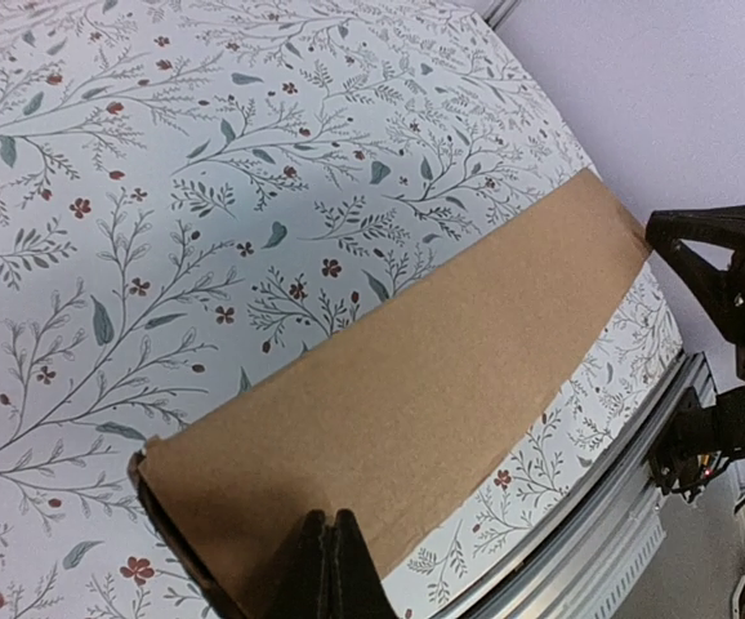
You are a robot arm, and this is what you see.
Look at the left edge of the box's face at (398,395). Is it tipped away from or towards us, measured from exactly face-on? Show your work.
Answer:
Normal (right, down, forward): [0.35, -0.37, -0.86]
Result: Towards us
